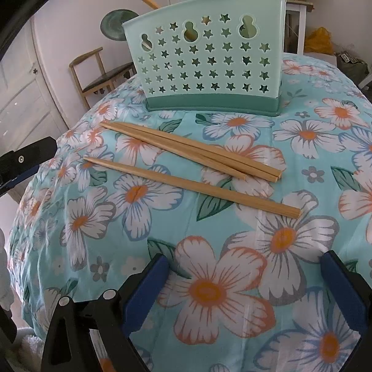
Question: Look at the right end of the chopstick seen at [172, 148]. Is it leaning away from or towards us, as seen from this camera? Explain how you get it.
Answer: Ends: right [245, 177]; left [100, 122]
Axis, left to right (right, down, forward): x=0.75, y=0.38, z=-0.54
Result: towards us

